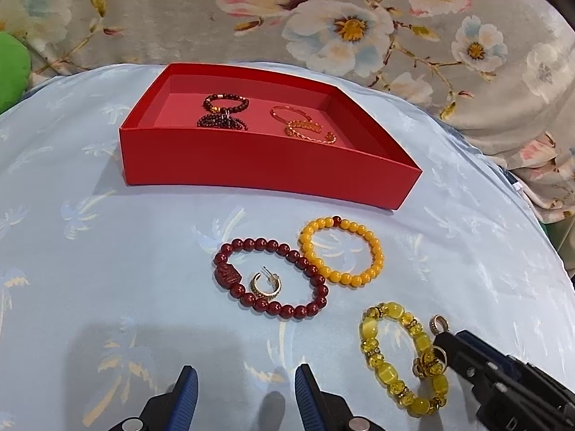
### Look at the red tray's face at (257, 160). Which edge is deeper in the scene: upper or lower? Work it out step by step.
Normal (right, down, forward): [0.16, 0.70, -0.69]
Result: lower

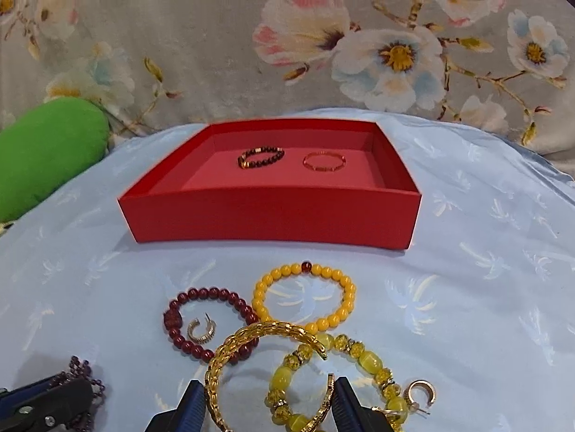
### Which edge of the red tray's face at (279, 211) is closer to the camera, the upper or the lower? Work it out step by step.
Normal (right, down, forward): [-0.13, 0.56, -0.82]
Result: upper

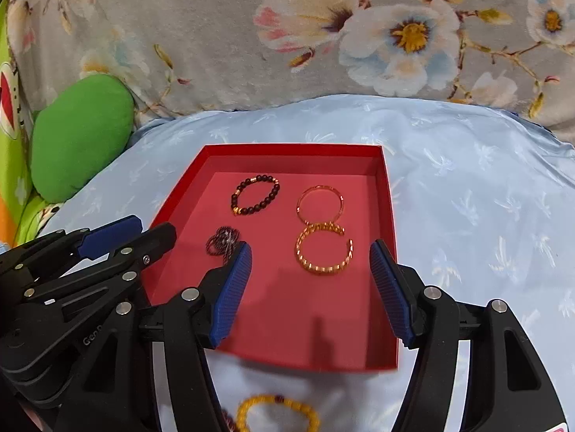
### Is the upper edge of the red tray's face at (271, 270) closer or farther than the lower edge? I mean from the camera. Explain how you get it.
Normal (right, down, forward): [-0.15, -0.63, -0.76]
Result: farther

